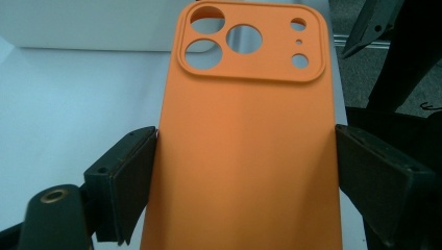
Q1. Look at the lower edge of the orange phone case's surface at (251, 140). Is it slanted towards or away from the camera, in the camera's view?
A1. towards

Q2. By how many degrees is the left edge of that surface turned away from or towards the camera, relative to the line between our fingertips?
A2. 1° away

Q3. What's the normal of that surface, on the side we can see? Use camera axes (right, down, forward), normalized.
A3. (-0.01, -0.28, -0.96)

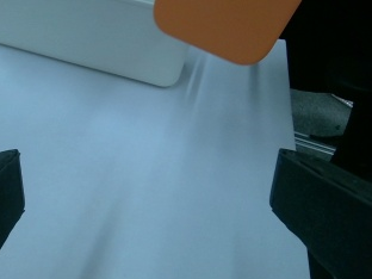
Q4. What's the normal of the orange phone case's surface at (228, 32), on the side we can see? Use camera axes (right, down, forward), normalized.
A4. (-0.31, 0.52, -0.80)

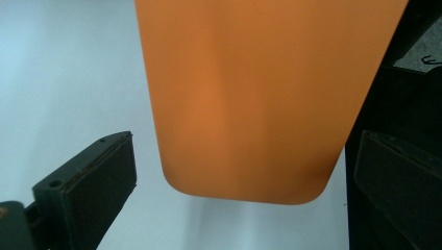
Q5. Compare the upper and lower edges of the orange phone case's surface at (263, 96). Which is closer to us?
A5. upper

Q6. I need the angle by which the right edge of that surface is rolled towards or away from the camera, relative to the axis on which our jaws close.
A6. 5° towards

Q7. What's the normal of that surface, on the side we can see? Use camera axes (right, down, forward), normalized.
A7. (-0.08, 0.54, -0.84)

